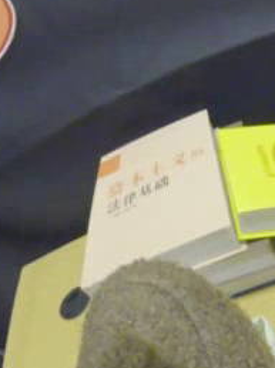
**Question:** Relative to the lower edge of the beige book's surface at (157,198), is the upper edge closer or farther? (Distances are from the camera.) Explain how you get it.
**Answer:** Normal (right, down, forward): x=-0.52, y=-0.72, z=-0.46
Result: farther

